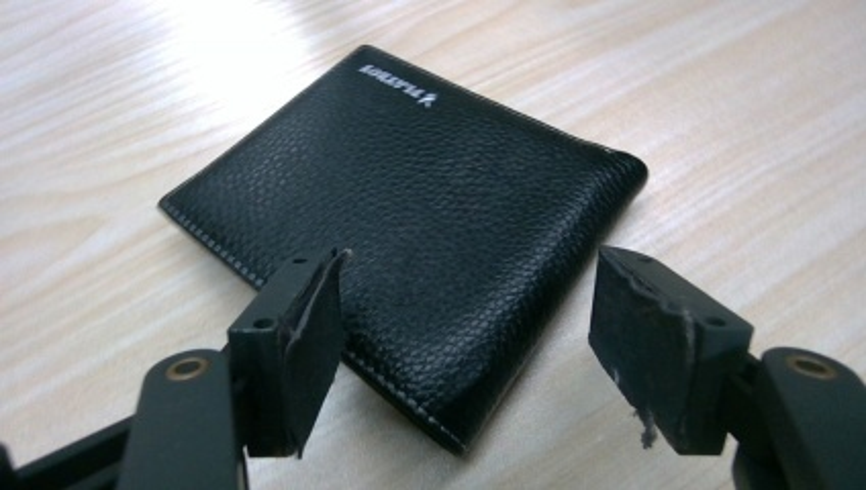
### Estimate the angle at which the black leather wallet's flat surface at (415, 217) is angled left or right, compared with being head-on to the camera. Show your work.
Normal (right, down, forward): [-0.09, -0.44, -0.89]
Result: Left by 8°.

